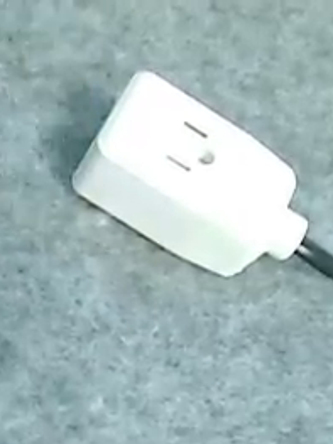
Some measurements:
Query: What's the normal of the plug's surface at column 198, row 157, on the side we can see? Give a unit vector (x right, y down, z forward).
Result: (0.40, -0.51, -0.76)
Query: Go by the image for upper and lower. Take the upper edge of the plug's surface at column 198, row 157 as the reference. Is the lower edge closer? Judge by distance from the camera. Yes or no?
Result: Yes.
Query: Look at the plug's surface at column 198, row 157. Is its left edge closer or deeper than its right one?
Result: Closer.
